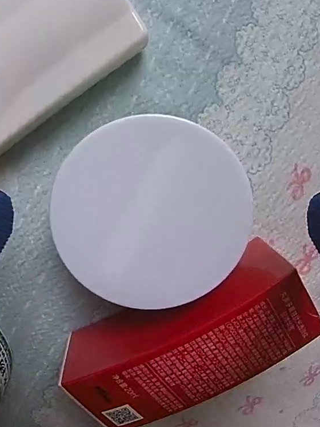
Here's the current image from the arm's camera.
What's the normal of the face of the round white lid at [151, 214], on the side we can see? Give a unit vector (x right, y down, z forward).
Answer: [0.07, 0.23, -0.97]
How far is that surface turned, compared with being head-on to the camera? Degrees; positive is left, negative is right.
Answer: -3
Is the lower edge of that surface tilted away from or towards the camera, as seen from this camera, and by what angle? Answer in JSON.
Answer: {"direction": "away", "degrees": 13}
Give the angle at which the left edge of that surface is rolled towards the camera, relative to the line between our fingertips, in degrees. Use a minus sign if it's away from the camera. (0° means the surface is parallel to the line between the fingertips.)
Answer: 4
